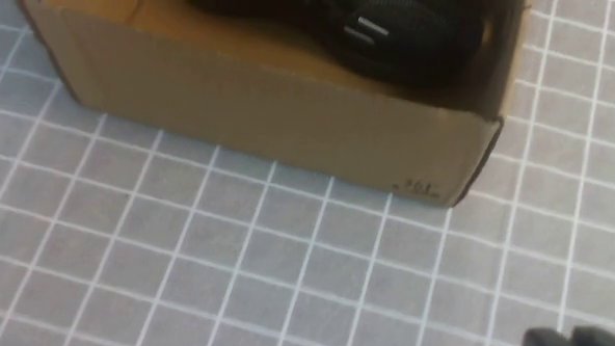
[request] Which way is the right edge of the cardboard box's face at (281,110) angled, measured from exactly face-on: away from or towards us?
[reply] Towards
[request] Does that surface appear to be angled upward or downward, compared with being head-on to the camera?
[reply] Down
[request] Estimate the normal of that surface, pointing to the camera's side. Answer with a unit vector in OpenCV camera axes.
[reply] [-0.30, 0.86, -0.42]
